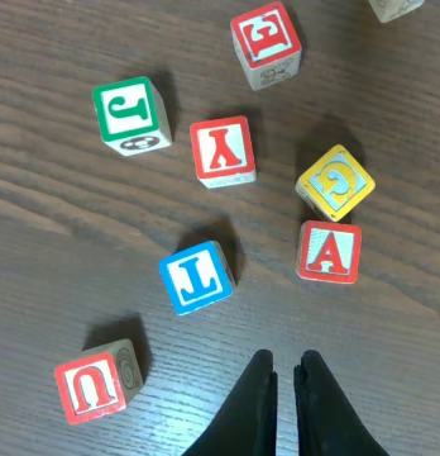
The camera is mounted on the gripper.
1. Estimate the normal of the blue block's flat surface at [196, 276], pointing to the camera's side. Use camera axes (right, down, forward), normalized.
(-0.12, -0.05, -0.99)
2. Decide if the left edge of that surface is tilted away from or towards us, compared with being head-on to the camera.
away from us
